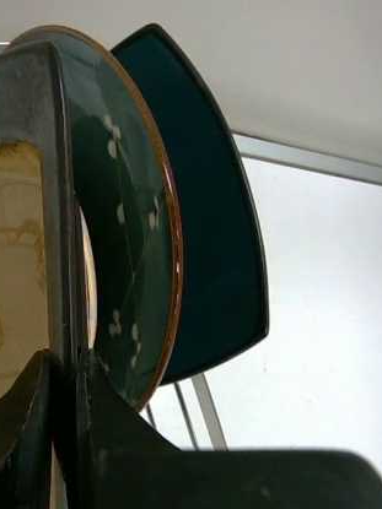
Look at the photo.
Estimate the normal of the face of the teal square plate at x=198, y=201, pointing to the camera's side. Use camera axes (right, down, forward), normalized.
x=-0.43, y=0.02, z=-0.90

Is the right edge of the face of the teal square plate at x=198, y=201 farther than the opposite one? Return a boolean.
False

